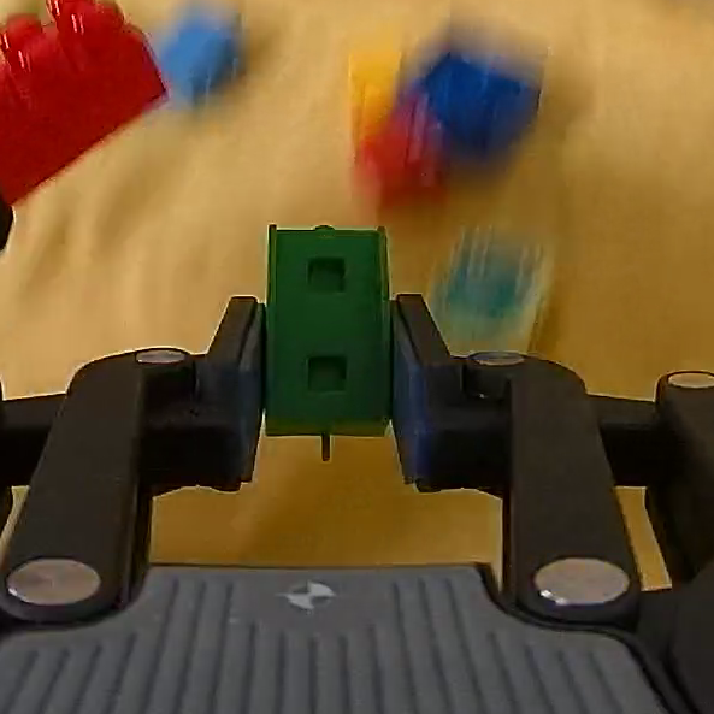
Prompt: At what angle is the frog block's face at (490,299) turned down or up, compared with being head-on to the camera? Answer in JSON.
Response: {"direction": "up", "degrees": 33}

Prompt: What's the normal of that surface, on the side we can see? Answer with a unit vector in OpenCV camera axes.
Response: (-0.12, -0.49, -0.86)

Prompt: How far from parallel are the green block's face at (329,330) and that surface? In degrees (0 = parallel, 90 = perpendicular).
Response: 16 degrees

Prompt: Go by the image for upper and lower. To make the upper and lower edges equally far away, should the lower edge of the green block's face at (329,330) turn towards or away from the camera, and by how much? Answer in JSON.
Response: {"turn": "away", "degrees": 19}

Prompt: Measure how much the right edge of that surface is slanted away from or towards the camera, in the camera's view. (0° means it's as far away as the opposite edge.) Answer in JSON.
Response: {"direction": "away", "degrees": 2}

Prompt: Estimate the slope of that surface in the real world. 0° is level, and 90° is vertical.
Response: 13 degrees

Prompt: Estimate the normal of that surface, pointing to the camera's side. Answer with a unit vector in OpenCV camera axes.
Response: (0.06, -0.30, -0.95)

